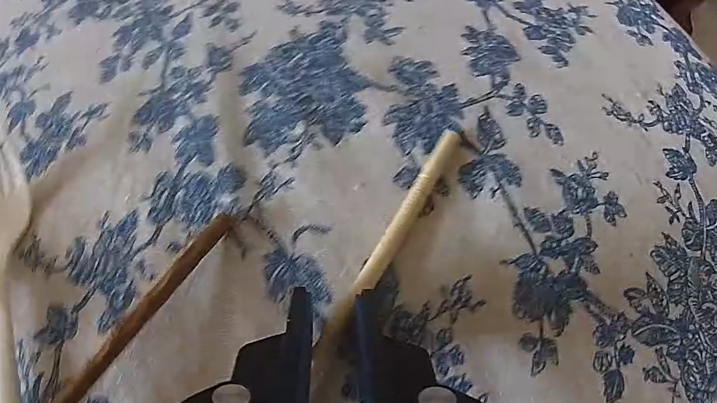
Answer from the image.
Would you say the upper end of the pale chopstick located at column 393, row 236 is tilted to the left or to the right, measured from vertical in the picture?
To the right.
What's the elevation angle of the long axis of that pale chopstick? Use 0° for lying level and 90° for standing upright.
0°.
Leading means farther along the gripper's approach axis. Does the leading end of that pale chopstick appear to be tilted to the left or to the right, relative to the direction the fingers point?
To the right.
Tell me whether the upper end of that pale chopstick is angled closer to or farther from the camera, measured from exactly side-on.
Farther from the camera.
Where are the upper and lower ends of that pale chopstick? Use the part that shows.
column 457, row 132 and column 326, row 338
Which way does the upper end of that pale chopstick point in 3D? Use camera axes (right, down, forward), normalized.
[0.52, -0.74, 0.44]
